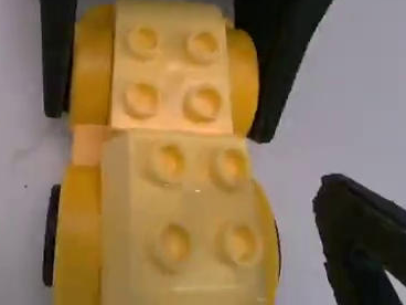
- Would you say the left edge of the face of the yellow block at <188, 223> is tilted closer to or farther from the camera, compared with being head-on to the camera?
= closer
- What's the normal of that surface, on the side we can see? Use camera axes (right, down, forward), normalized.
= [0.27, -0.23, -0.94]
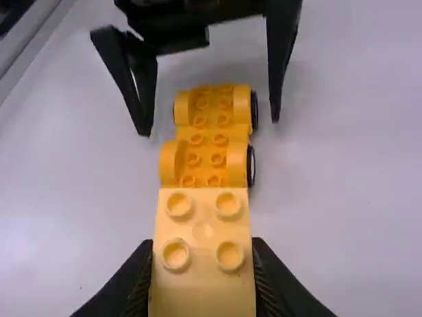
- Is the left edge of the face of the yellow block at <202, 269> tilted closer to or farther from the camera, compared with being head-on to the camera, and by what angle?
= farther by 3°
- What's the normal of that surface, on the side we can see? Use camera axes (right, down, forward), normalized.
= [-0.03, -0.42, -0.91]
